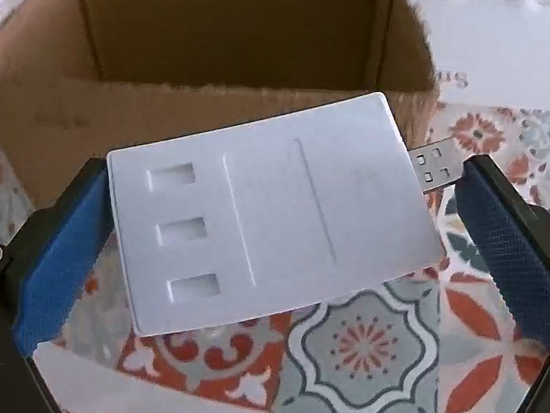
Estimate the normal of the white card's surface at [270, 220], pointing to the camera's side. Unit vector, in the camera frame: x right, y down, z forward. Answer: x=-0.02, y=-0.19, z=-0.98
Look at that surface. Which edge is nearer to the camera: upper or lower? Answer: the lower edge
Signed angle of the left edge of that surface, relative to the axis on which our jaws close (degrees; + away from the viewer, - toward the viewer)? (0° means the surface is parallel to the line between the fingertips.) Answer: 0
